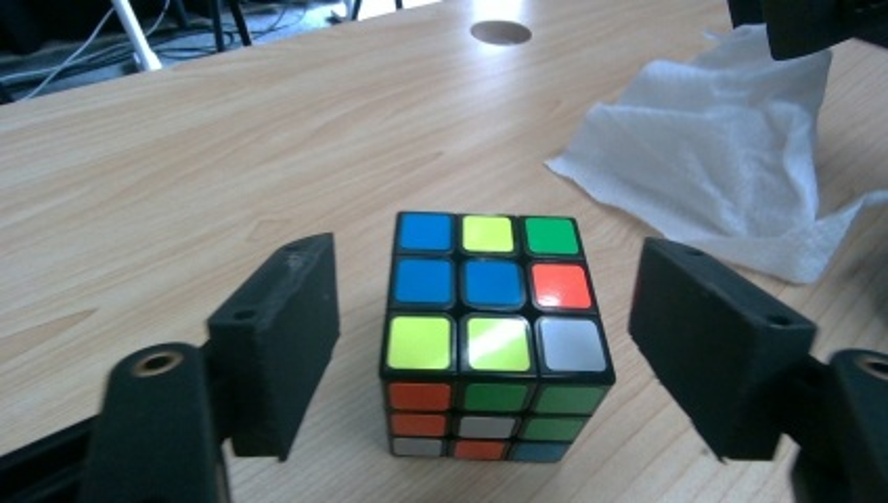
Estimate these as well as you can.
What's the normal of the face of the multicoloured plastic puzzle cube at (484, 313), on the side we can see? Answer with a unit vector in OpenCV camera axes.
[0.03, -0.65, -0.76]
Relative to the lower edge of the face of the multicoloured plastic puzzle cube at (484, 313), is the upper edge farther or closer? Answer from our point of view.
farther
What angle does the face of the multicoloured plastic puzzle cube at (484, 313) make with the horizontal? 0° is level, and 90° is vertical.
1 degree
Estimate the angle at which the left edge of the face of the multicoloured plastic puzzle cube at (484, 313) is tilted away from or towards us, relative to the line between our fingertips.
2 degrees towards
